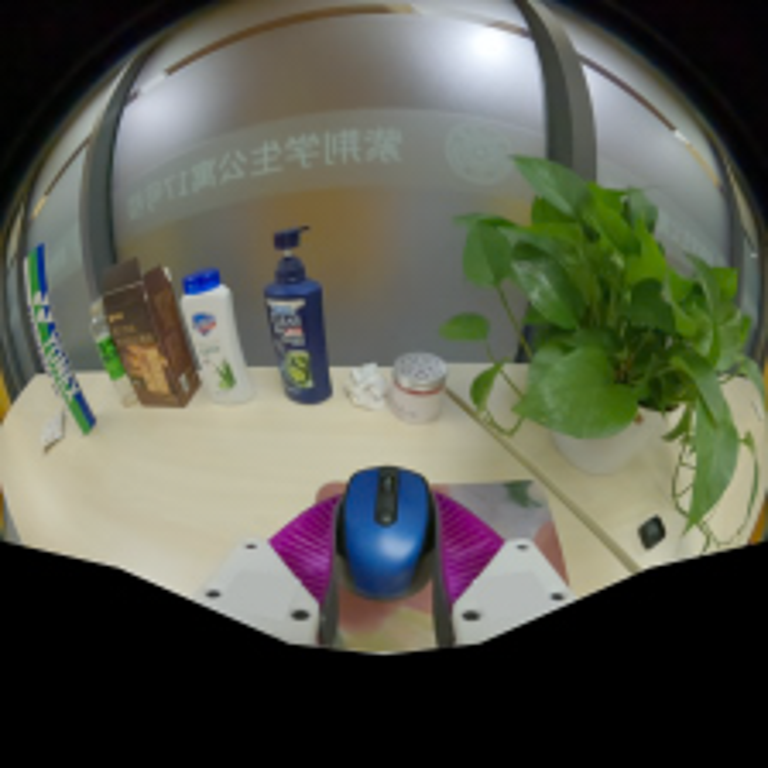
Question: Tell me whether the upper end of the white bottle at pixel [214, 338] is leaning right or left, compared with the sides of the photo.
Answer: Left.

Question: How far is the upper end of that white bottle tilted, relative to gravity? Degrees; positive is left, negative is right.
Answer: -1

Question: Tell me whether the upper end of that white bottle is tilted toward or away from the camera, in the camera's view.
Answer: Toward the camera.

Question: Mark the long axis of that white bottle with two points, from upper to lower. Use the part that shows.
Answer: [200, 271] and [234, 404]

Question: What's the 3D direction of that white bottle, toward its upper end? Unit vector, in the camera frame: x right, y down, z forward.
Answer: x=0.01, y=-0.82, z=-0.57

